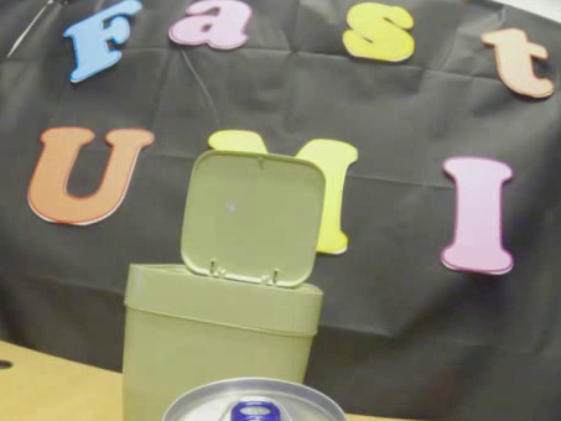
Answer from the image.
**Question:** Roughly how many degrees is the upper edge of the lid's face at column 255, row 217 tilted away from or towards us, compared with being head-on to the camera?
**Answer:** away by 4°

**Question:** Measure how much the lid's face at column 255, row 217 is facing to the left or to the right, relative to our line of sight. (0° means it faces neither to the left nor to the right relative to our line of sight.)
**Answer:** left by 4°

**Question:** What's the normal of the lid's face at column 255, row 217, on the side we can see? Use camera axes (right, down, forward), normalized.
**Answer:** [0.00, -0.09, -1.00]

